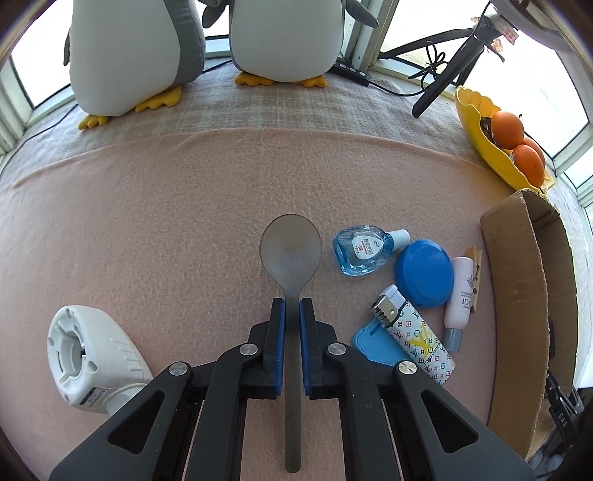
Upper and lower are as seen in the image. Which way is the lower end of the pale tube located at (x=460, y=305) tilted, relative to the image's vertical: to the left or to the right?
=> Left
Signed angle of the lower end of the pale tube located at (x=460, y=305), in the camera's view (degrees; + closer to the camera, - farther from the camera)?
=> 12
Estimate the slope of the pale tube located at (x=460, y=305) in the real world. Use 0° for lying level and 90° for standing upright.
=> 8 degrees
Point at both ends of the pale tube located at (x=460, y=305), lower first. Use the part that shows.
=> (x=446, y=352) and (x=469, y=257)
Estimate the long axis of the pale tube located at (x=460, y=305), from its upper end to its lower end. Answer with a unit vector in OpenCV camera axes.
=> [-0.37, 0.89, -0.25]
